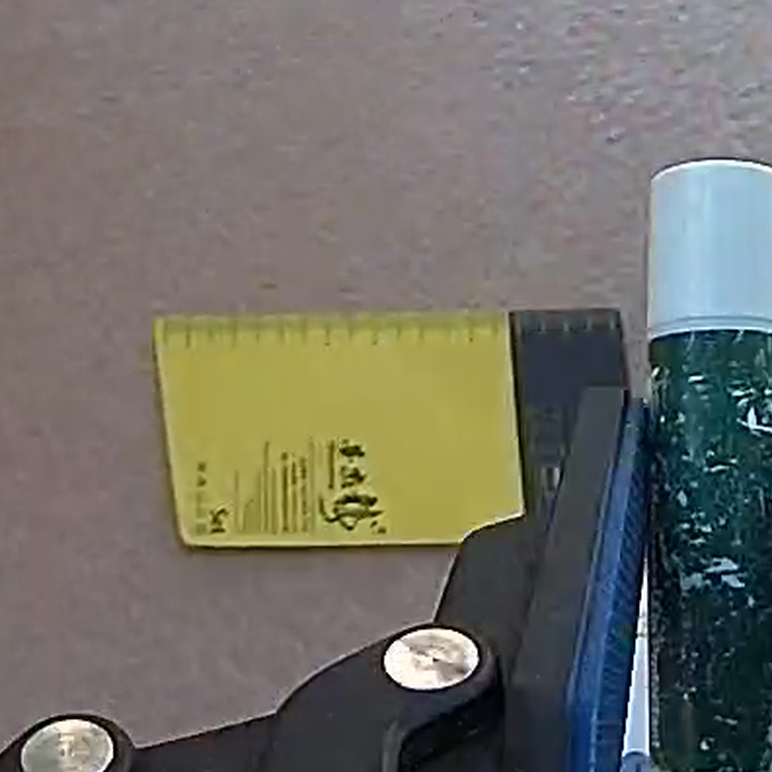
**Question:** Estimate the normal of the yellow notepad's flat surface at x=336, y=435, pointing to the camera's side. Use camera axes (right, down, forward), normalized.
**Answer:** x=-0.04, y=-0.37, z=-0.93

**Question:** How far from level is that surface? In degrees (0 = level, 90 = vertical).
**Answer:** 1 degree.

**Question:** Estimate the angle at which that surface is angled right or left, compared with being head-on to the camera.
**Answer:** Left by 5 degrees.

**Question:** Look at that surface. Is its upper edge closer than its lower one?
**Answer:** No.

